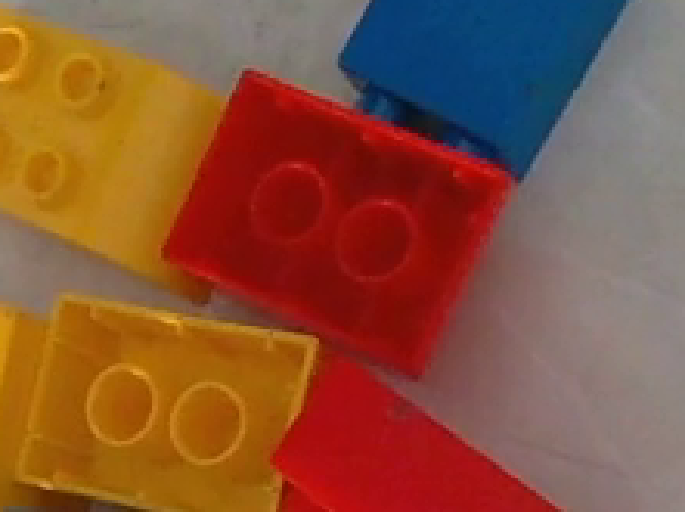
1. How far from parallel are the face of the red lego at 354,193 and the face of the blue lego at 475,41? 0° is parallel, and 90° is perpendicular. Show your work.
Normal (right, down, forward): [-0.34, -0.33, -0.88]
Other normal: [-0.33, -0.30, -0.90]
Result: 2°
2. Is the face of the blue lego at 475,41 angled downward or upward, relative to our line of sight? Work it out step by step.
Normal (right, down, forward): [-0.33, -0.30, -0.90]
Result: upward
